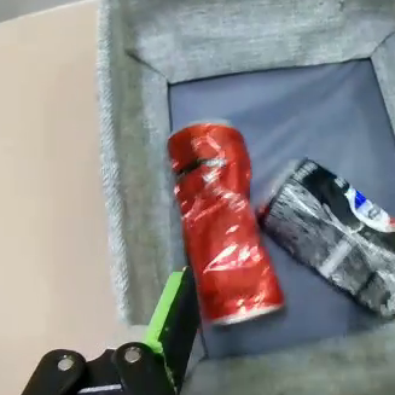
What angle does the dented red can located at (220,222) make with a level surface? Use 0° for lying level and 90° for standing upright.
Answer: 0 deg
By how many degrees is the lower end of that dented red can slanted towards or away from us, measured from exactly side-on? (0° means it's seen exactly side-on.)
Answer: Towards by 14 deg
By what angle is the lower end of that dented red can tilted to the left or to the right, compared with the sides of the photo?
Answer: Right by 12 deg
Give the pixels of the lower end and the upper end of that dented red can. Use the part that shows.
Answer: (243,321) and (200,123)
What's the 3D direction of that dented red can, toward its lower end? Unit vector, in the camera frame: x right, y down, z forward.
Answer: [0.19, 0.94, -0.30]
